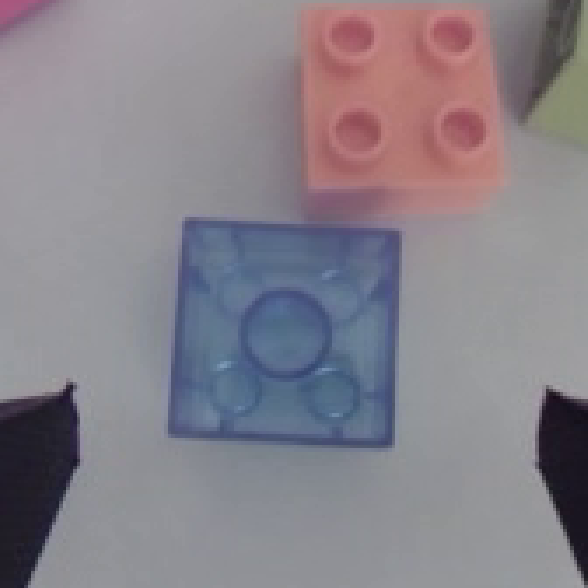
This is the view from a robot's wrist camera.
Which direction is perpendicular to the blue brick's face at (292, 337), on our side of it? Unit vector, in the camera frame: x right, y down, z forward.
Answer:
[-0.01, -0.13, -0.99]
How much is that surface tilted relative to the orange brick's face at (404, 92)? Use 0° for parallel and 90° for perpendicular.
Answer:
2°
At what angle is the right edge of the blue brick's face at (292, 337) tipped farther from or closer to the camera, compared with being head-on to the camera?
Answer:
closer by 1°
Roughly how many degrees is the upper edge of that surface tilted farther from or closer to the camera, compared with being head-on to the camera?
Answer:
farther by 4°
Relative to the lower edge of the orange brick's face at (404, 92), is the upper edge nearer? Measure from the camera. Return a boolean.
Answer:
false
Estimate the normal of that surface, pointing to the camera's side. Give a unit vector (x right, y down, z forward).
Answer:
[-0.01, -0.16, -0.99]
